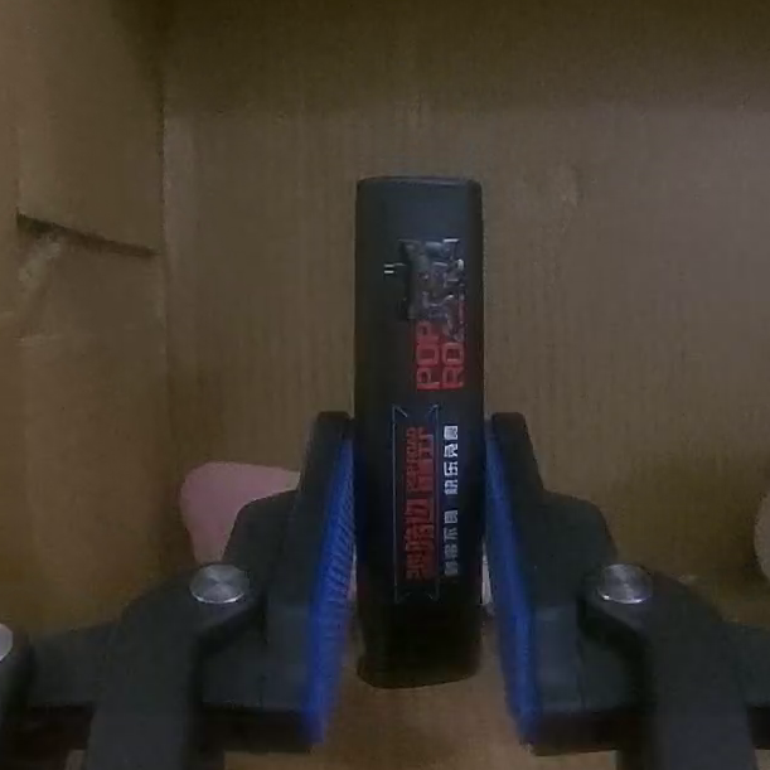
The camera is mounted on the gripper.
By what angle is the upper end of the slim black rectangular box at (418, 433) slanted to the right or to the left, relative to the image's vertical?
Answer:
1° left
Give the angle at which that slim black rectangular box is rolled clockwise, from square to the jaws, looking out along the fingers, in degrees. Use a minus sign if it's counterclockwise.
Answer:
-1
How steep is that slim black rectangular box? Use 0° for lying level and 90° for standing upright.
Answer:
14°
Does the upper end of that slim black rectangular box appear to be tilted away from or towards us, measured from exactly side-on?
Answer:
towards
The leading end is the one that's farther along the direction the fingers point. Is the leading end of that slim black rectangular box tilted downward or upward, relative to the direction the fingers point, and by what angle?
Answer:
68° up
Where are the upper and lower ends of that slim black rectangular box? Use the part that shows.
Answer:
(415, 175) and (422, 688)
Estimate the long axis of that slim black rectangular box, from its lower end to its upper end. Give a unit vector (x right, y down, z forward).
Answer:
(-0.01, -1.00, -0.07)
